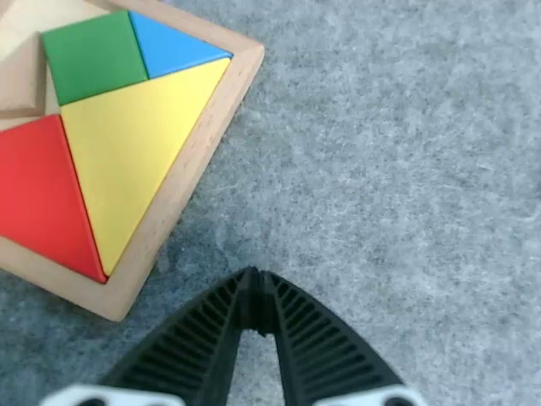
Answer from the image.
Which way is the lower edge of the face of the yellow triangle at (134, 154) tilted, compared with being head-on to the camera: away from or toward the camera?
Toward
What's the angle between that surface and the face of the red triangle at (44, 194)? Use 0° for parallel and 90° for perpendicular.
2 degrees
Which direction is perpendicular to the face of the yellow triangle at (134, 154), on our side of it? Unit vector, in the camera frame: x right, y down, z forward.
(0.03, -0.24, -0.97)
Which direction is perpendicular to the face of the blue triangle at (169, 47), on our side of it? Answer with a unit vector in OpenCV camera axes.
(0.02, -0.27, -0.96)
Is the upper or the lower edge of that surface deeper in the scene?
Upper
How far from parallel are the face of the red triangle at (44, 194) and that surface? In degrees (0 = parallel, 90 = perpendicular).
2 degrees
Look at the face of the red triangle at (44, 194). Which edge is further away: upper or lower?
Upper
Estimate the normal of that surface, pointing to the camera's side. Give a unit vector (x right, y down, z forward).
(0.00, -0.24, -0.97)
